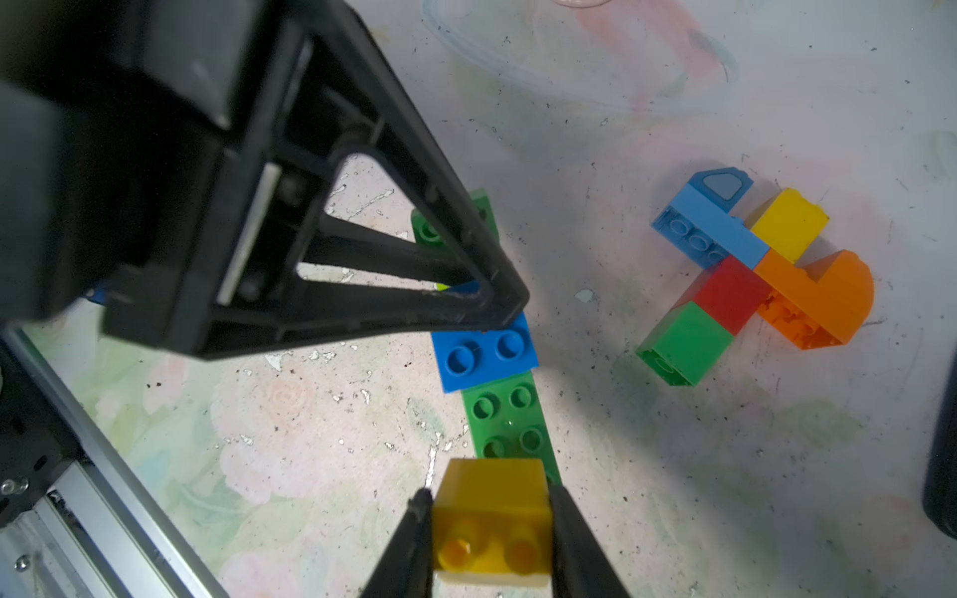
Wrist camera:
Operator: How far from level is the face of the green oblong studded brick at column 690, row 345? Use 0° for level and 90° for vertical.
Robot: 1°
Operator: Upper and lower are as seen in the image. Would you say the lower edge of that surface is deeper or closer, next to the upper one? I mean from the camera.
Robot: Closer
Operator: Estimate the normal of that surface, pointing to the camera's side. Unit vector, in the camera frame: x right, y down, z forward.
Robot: (-0.08, -0.24, -0.97)
